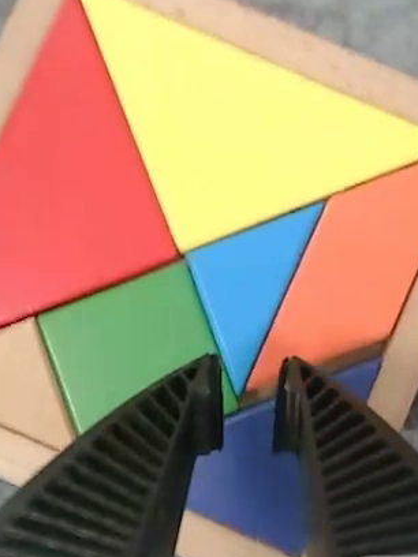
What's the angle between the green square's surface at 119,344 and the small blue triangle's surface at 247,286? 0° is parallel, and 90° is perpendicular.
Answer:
2 degrees
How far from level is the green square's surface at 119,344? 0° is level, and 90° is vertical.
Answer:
2 degrees
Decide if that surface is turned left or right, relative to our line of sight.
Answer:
Left
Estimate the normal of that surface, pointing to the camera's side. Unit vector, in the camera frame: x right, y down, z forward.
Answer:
x=-0.07, y=-0.09, z=-0.99
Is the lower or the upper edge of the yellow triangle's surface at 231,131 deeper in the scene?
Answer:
The upper edge
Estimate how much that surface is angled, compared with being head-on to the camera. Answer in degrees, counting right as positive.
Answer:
-1
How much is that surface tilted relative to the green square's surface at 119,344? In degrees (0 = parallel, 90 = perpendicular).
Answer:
1 degree
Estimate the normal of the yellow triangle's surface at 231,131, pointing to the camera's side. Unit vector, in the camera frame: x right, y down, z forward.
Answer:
x=-0.06, y=-0.08, z=-1.00
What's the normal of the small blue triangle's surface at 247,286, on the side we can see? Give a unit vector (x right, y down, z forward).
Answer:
x=-0.04, y=-0.08, z=-1.00
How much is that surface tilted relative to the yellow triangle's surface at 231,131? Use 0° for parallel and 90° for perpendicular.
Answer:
1 degree
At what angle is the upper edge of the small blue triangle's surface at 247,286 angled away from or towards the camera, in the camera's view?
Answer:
Away from the camera by 4 degrees
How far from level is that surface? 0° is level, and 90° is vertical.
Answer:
3 degrees
